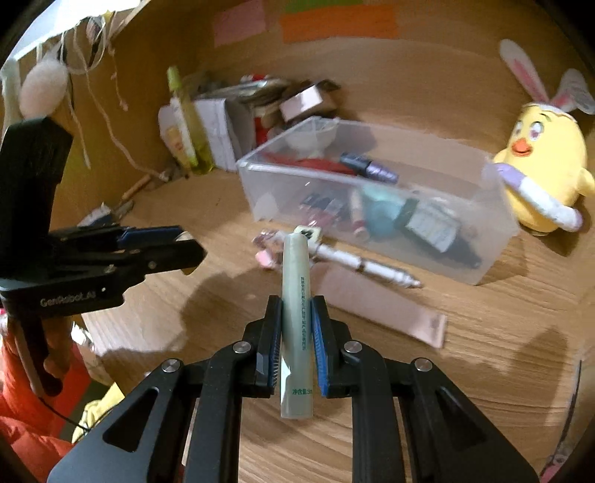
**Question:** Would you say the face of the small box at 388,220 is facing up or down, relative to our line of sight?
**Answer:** Down

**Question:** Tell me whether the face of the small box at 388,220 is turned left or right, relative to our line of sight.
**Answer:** Left

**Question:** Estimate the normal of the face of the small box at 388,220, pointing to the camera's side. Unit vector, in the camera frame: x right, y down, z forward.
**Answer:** (-0.49, 0.70, -0.52)

